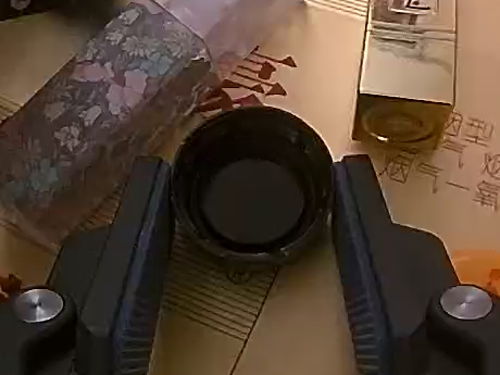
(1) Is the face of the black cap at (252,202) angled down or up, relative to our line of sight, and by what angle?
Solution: 0°
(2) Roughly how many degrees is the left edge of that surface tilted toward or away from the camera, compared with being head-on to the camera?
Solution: 6° away from the camera
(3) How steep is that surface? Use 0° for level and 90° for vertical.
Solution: 18°
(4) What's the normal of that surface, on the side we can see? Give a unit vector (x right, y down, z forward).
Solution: [-0.10, -0.03, -0.99]
